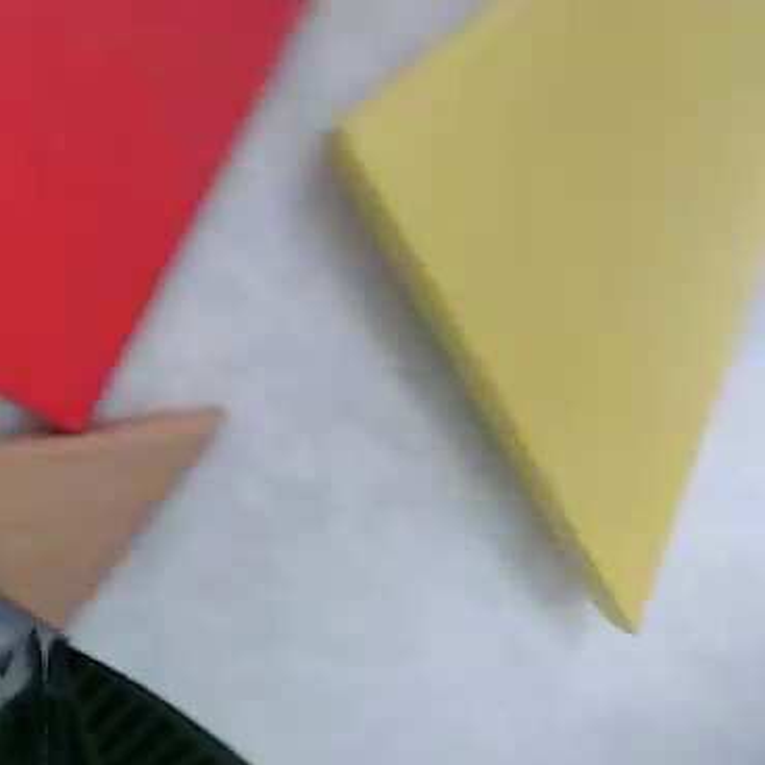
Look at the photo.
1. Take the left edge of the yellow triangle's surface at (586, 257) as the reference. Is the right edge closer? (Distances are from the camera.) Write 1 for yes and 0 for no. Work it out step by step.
Normal (right, down, forward): [0.31, 0.13, -0.94]
Result: 0
